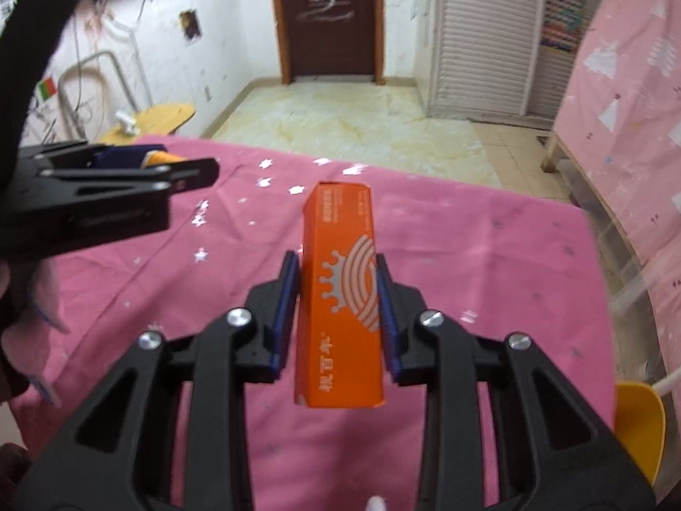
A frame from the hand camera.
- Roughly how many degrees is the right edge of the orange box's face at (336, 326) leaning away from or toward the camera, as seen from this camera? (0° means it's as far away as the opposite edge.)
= 8 deg away.
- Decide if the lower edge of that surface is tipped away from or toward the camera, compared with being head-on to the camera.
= Toward.
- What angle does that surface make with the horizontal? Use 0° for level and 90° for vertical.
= 16 deg.
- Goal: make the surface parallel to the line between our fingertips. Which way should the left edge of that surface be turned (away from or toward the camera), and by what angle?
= Turn it 7 deg away from the camera.
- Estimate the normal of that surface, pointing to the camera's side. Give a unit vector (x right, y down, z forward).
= (0.14, -0.40, -0.91)
